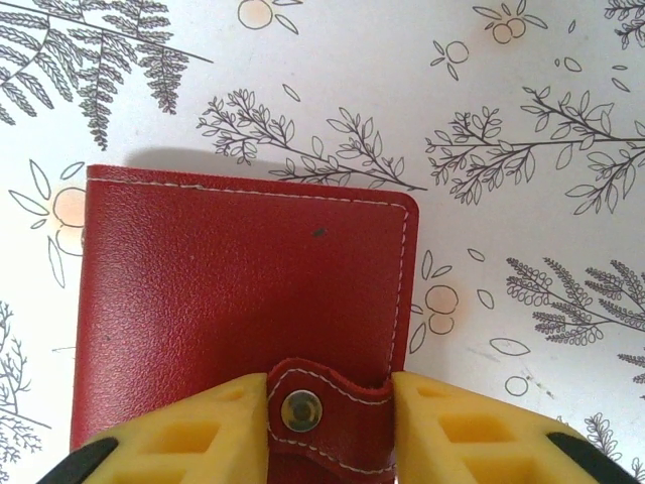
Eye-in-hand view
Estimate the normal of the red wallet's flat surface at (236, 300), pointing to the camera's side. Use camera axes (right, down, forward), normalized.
[0.07, 0.08, -0.99]
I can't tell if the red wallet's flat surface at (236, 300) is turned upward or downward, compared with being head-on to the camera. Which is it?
Downward
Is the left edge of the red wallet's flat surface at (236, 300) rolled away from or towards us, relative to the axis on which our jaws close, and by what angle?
4 degrees towards us
